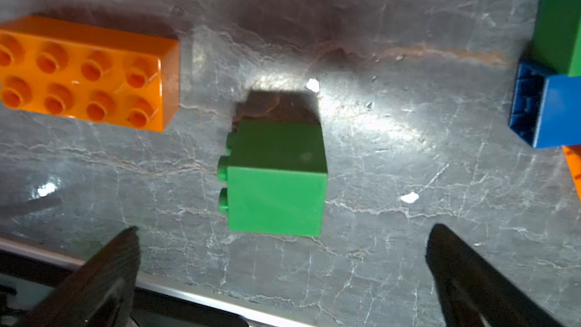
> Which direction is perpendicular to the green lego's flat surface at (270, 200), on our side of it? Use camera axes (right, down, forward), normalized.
x=-0.01, y=0.62, z=-0.79
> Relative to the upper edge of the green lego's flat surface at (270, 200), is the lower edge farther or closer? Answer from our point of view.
farther
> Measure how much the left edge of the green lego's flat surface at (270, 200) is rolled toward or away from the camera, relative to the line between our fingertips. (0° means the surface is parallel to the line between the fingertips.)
3 degrees away from the camera
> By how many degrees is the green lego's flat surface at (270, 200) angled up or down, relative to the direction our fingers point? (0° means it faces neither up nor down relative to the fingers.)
4 degrees up
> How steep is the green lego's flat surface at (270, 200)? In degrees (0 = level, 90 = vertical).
1 degree
